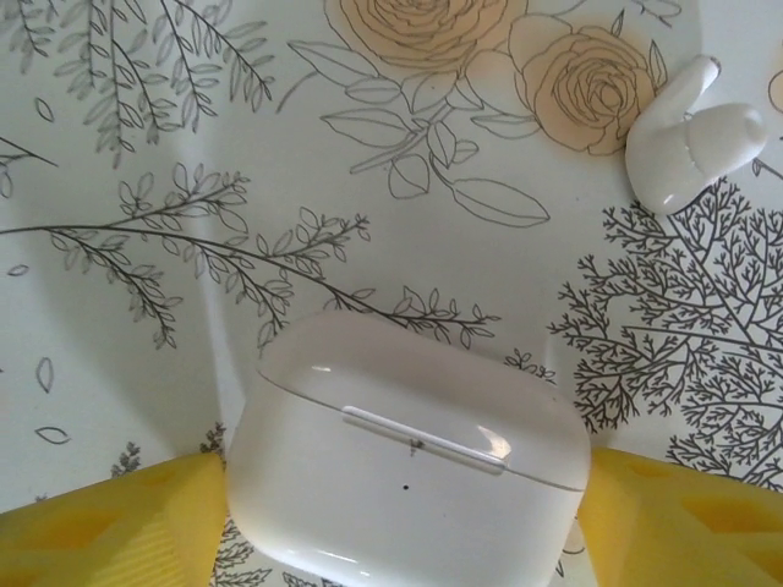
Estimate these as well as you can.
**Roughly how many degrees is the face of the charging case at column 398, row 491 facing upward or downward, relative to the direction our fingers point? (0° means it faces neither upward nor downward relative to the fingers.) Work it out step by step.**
Normal (right, down, forward): (-0.01, -0.05, -1.00)
Fingers: (0.00, -0.42, 0.91)
Result: 28° upward

